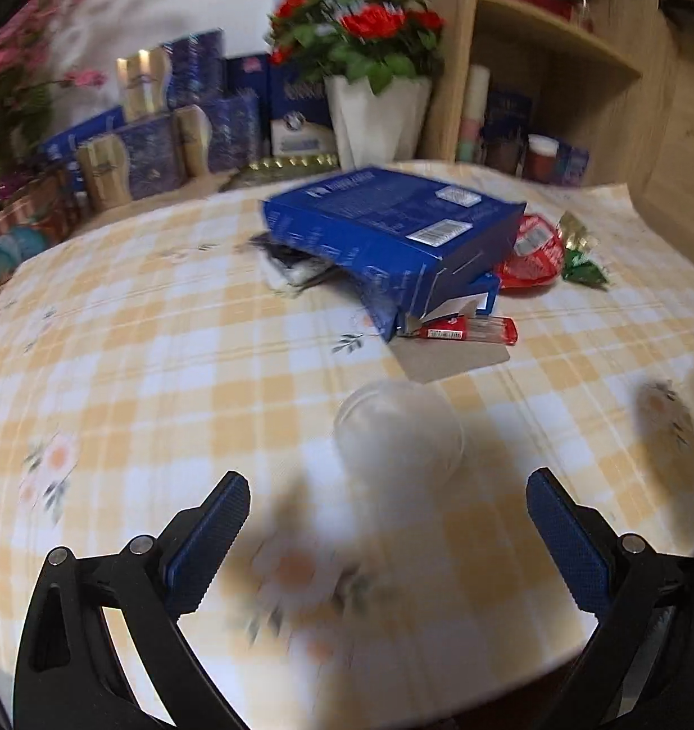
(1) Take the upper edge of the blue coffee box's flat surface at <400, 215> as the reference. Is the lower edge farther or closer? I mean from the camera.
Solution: Closer.
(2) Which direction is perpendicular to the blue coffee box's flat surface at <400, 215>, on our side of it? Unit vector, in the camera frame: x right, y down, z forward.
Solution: x=-0.09, y=-0.68, z=-0.73
